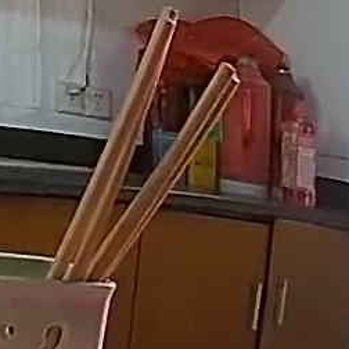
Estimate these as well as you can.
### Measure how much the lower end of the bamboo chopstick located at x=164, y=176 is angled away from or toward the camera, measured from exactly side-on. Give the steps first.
Ends: lower x=90, y=284; upper x=234, y=68
Axis, upper to lower (right, down, forward): [-0.59, 0.81, -0.06]
Result: 3° toward the camera

